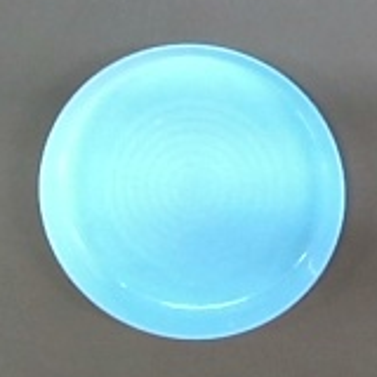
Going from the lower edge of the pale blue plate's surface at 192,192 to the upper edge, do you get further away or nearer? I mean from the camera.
nearer
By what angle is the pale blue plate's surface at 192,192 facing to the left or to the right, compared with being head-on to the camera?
to the left by 7°
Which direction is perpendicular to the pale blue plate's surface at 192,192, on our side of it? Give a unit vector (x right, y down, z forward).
x=-0.12, y=0.25, z=-0.96
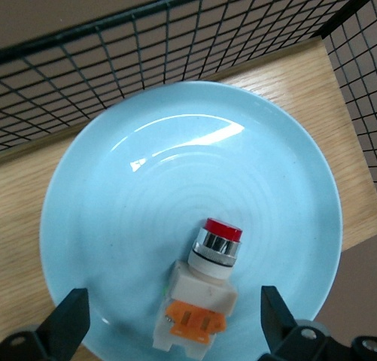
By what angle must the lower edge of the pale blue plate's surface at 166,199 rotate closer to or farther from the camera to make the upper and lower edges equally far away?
turn it closer to the camera by 4°
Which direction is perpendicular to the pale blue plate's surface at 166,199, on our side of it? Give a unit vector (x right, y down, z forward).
x=0.11, y=0.01, z=-0.99
